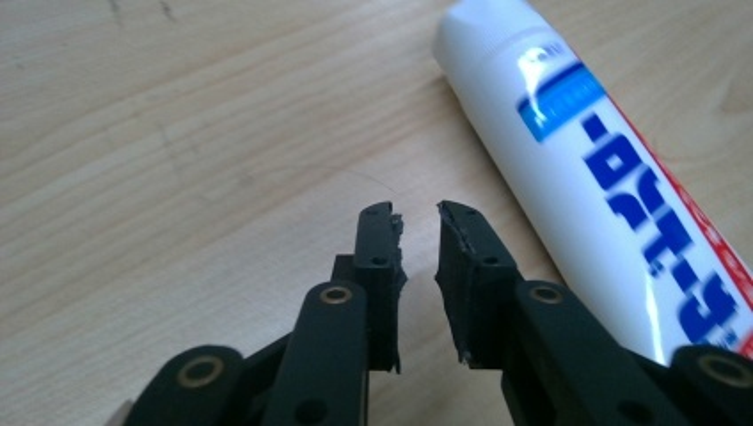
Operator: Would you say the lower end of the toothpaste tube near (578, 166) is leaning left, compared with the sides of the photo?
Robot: No
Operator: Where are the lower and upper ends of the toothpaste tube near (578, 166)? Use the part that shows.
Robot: (723, 364) and (457, 2)
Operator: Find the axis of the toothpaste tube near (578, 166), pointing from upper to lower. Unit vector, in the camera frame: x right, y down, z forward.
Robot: x=0.50, y=0.84, z=-0.20
